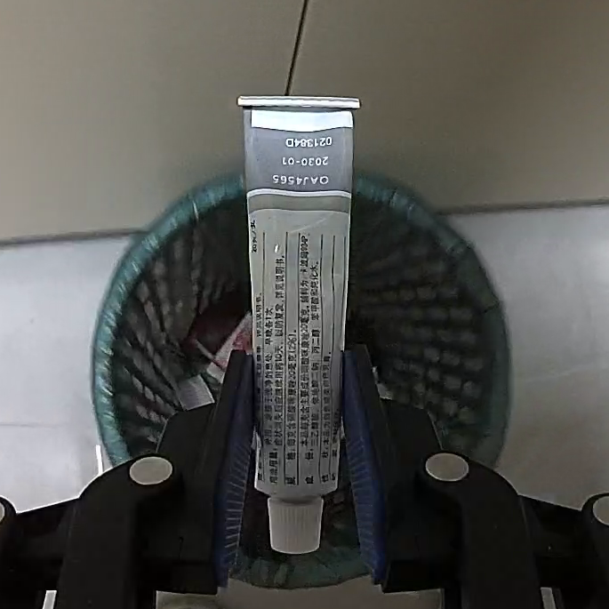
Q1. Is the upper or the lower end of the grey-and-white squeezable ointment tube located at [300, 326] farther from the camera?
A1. the lower end

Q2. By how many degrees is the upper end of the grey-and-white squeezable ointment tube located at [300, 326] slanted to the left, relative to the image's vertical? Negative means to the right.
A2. 1

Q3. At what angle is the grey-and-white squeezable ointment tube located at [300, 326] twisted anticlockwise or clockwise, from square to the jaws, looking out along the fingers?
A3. 1° anticlockwise

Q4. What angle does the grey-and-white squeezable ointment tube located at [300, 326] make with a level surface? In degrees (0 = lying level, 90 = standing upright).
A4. 14°

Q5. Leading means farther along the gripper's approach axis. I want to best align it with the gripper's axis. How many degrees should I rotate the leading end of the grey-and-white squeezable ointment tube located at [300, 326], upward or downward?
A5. turn it 73° downward

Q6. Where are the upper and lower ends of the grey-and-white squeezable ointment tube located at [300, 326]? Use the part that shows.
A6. [297, 96] and [303, 554]

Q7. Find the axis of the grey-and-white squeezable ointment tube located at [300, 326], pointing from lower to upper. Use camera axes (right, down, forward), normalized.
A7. (-0.01, -1.00, -0.09)

